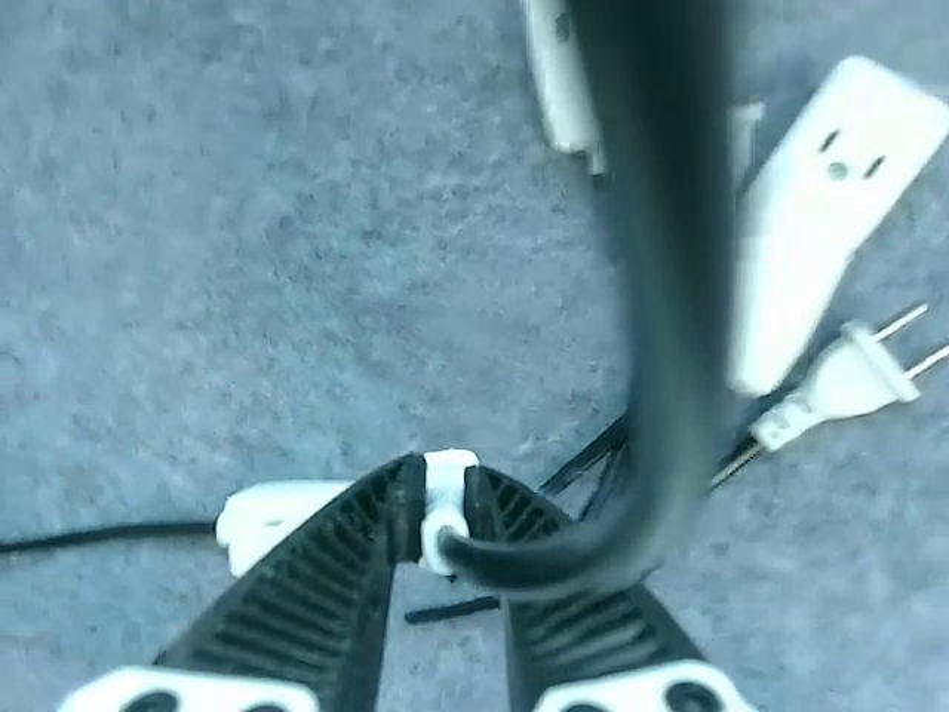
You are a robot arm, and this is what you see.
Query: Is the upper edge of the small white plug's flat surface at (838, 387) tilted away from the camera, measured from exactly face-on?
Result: nope
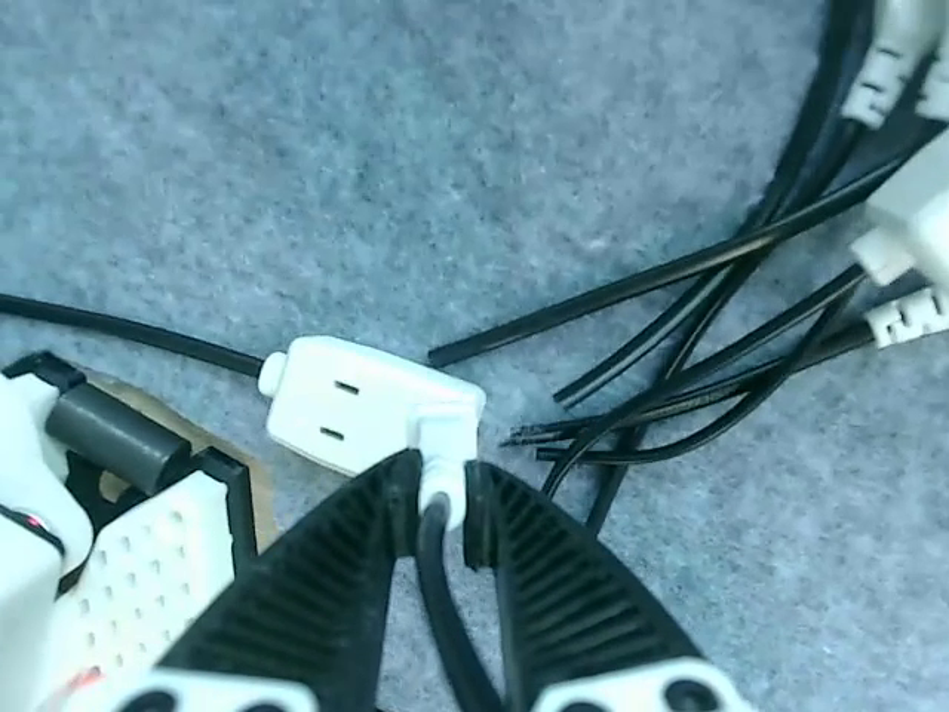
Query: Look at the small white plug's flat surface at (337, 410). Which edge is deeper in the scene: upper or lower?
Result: lower
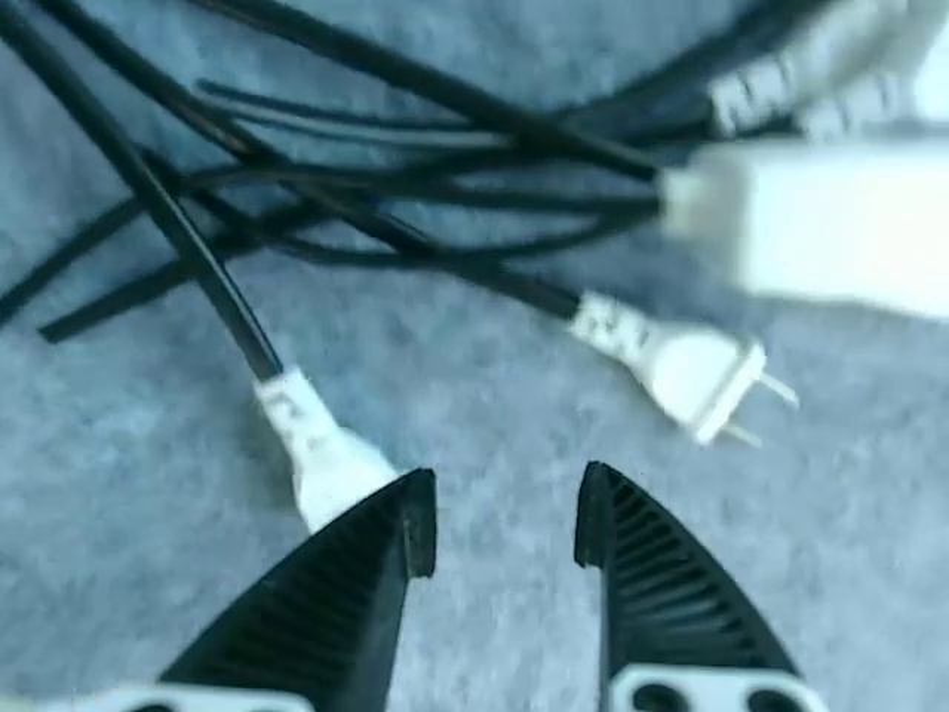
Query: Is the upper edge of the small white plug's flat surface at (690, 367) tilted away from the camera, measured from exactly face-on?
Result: nope
